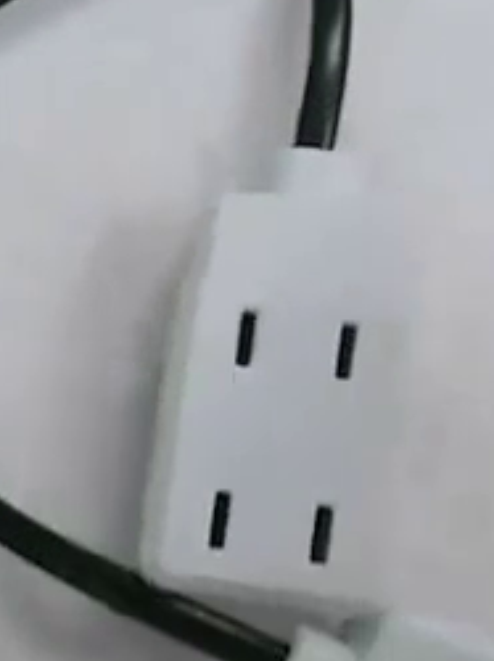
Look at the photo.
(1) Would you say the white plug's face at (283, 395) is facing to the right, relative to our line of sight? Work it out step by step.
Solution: Normal (right, down, forward): [0.22, -0.02, -0.98]
Result: yes
